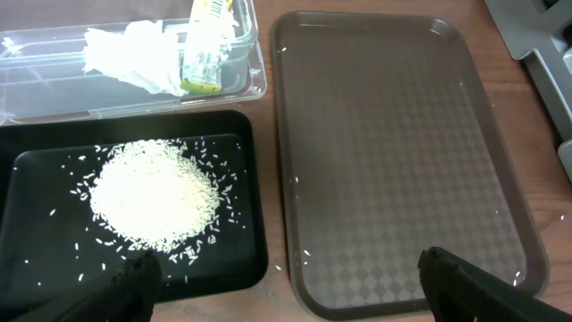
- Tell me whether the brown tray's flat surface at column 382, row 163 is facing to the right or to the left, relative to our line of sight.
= To the right
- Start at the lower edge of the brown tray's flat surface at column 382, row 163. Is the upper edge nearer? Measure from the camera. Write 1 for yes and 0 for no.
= 0
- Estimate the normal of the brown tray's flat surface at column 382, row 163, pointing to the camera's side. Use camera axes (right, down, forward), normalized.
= (0.11, -0.35, -0.93)
